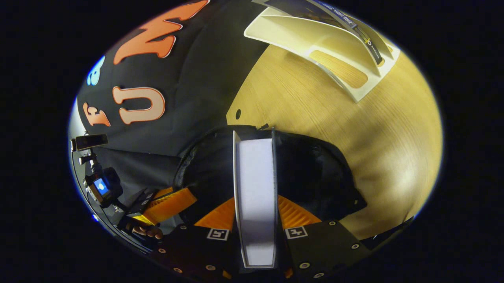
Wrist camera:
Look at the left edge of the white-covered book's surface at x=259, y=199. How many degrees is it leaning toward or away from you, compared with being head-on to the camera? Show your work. Normal (right, down, forward): (-0.09, -0.31, -0.95)
Result: 2° away from me
